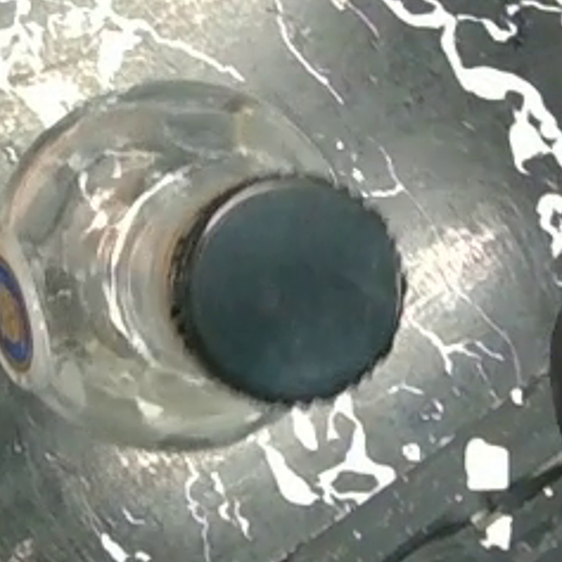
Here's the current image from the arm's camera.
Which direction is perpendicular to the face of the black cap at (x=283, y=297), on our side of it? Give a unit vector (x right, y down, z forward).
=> [0.26, 0.02, -0.97]
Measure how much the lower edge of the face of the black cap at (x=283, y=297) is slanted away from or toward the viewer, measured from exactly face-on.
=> away from the viewer by 2°
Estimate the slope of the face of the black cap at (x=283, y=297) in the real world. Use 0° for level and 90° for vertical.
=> 3°
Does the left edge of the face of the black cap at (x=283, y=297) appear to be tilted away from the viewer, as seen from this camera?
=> no
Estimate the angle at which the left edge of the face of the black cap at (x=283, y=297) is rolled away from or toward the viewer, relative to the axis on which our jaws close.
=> toward the viewer by 14°
